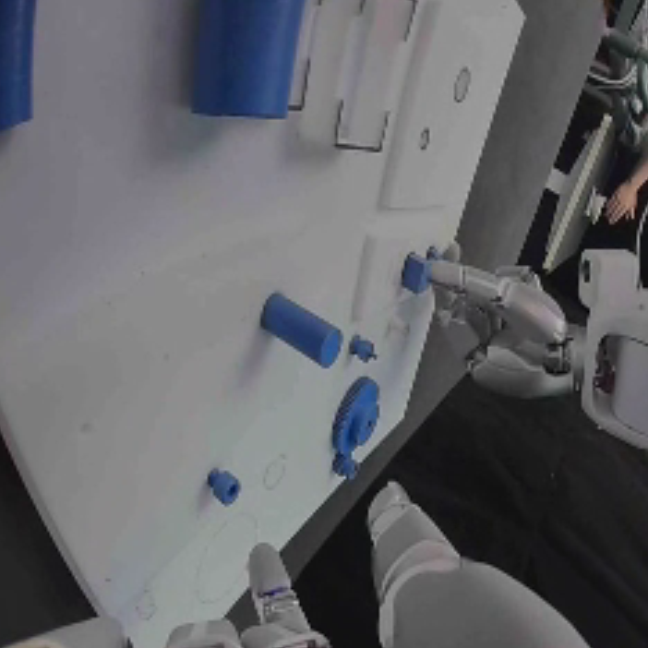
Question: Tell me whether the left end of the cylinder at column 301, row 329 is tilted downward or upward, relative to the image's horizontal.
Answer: up

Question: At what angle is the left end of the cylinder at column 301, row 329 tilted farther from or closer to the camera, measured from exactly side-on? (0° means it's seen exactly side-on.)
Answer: 33° farther

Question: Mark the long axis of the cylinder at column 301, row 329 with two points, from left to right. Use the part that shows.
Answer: column 264, row 306 and column 338, row 354

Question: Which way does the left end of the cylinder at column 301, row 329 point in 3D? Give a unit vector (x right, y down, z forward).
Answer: (-0.76, -0.40, 0.50)

